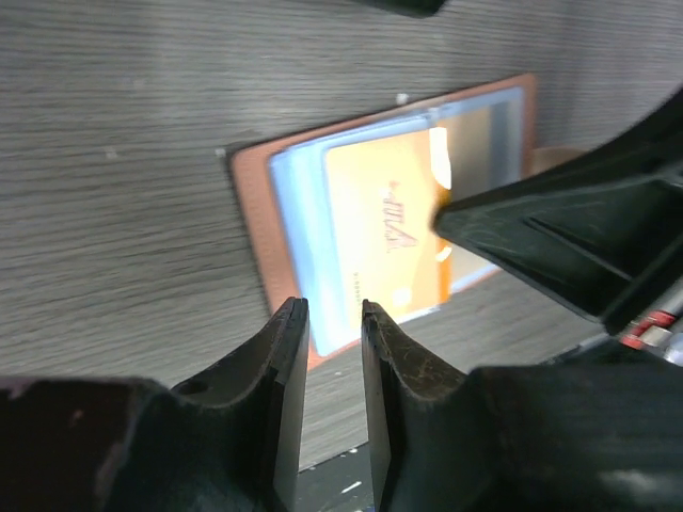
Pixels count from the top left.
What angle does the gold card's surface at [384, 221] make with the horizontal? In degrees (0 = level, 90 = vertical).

3 degrees.

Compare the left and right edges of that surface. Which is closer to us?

The left edge.

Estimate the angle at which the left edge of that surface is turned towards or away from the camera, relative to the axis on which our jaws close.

Towards the camera by 26 degrees.

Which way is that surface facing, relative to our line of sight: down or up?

Down.

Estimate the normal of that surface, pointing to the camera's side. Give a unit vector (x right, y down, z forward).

(0.45, 0.33, -0.83)

